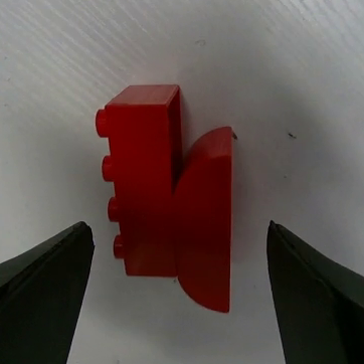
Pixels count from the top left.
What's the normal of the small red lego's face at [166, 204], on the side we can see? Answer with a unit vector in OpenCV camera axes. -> (-0.12, 0.40, -0.91)
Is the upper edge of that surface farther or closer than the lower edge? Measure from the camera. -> Closer
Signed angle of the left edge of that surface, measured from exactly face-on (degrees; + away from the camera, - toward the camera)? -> 10
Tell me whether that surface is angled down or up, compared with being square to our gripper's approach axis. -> Up
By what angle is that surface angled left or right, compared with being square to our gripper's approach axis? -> 5 degrees left
